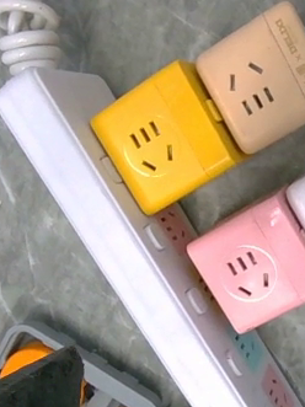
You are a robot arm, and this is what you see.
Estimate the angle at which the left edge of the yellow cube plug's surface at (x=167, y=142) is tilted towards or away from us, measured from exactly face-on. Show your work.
Normal (right, down, forward): [-0.33, 0.14, -0.93]
Result: Away by 18 deg.
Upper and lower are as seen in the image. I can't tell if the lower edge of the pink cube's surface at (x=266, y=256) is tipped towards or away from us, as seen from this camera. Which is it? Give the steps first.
Normal (right, down, forward): [-0.32, 0.13, -0.94]
Result: Away.
